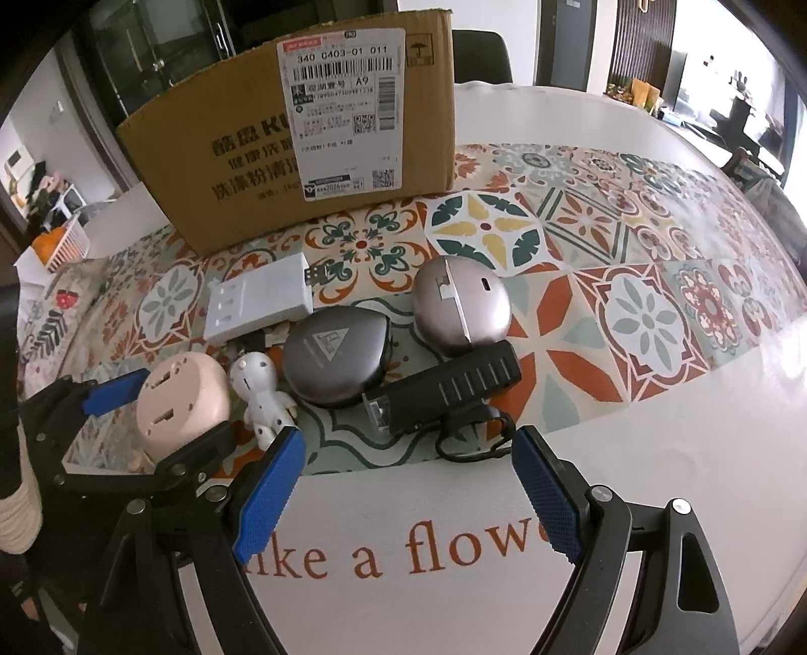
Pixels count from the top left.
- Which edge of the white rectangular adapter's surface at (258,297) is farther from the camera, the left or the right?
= The left edge
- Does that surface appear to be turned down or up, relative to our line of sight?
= Up
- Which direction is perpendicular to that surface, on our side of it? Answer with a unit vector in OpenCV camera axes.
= [-0.12, -0.53, -0.84]
